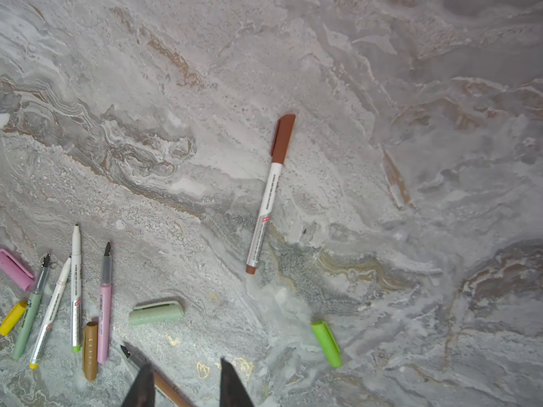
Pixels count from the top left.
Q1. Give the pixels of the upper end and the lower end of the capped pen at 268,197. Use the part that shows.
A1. 289,113 and 249,274

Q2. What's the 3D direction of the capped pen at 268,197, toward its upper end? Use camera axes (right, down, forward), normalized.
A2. x=0.23, y=-0.97, z=0.03

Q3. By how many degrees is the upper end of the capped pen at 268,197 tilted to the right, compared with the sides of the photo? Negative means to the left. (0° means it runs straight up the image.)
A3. 14

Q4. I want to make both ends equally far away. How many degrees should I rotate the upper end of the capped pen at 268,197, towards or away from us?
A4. turn it 3° towards us

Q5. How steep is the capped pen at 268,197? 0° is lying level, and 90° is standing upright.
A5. 2°

